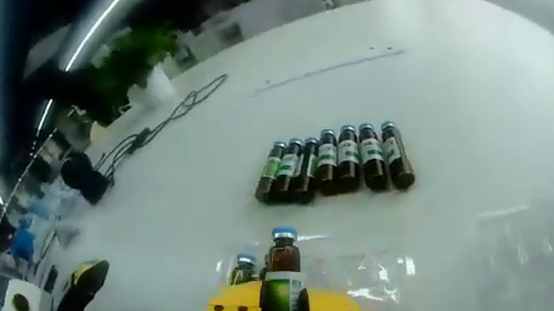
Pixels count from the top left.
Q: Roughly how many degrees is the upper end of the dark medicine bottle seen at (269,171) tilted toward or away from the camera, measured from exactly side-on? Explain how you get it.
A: Ends: upper (280,141); lower (259,201)
Axis, lower to upper (right, down, forward): (0.25, -0.75, 0.61)
Result: away by 34°
